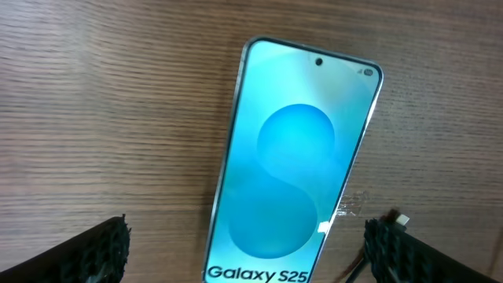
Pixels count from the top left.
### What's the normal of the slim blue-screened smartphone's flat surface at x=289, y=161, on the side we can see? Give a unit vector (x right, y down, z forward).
[0.13, 0.32, -0.94]

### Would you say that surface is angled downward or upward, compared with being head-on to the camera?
down

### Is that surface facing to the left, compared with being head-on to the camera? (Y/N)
N

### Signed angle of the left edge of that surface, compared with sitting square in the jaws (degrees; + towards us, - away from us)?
8

